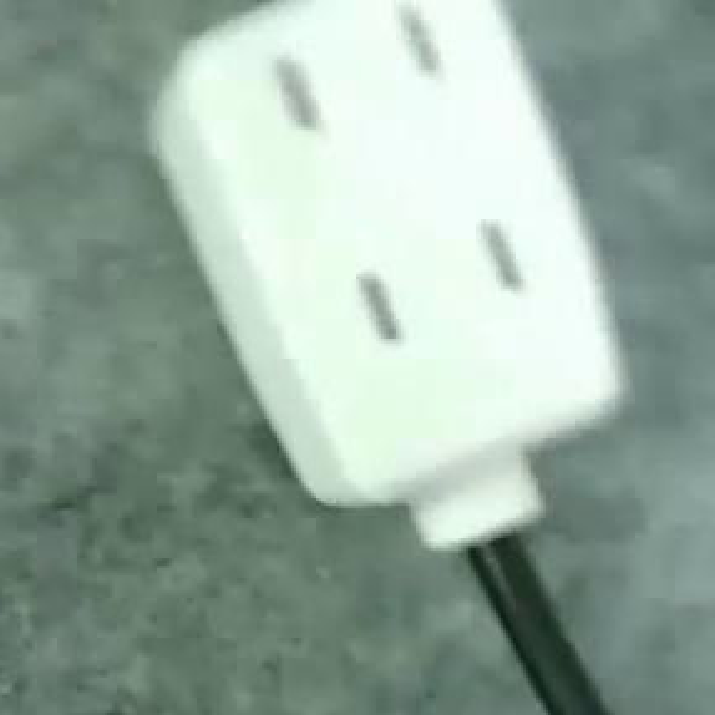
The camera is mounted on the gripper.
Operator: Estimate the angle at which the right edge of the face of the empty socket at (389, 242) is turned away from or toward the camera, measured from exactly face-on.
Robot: 16 deg away from the camera
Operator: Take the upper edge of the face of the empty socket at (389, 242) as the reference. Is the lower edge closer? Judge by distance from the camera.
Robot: yep
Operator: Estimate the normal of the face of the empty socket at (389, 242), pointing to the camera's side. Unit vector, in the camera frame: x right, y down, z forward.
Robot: (0.26, -0.11, -0.96)
